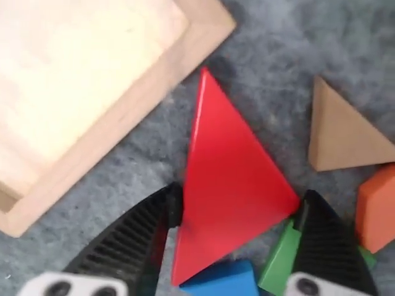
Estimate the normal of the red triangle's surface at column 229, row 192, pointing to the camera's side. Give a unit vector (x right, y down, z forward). [0.00, 0.39, -0.92]
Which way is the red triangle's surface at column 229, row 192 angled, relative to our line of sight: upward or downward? down
